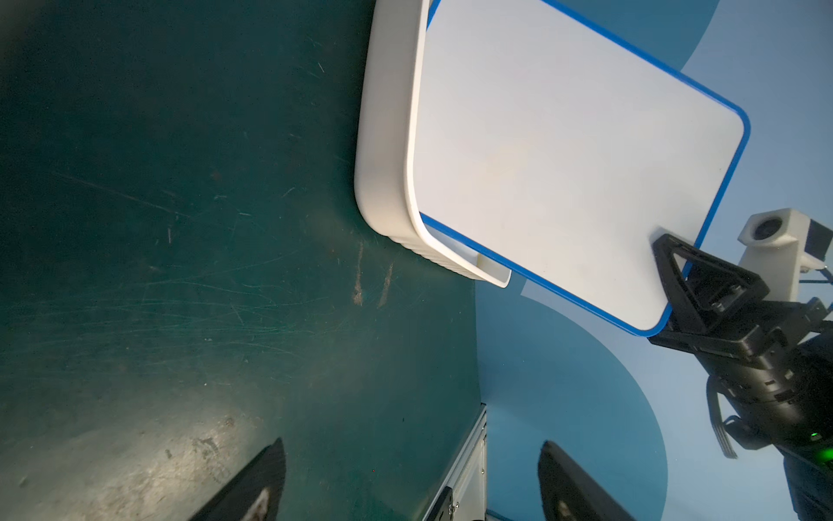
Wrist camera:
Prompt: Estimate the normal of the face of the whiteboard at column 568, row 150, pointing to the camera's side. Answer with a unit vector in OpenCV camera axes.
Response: (0.04, -0.06, -1.00)

